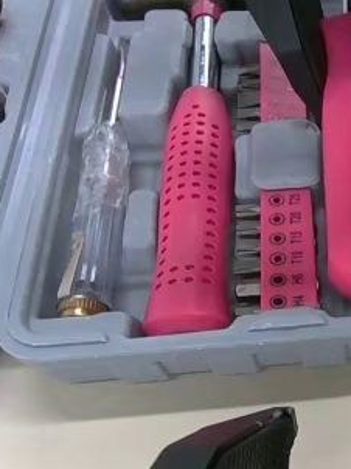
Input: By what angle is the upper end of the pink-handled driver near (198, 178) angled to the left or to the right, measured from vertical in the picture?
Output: 4 deg right
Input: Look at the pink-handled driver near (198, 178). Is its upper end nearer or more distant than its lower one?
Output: more distant
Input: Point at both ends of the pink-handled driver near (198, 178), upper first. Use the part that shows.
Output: (210, 0) and (187, 337)
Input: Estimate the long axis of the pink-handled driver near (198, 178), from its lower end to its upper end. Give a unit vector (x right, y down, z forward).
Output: [0.09, -0.73, 0.67]
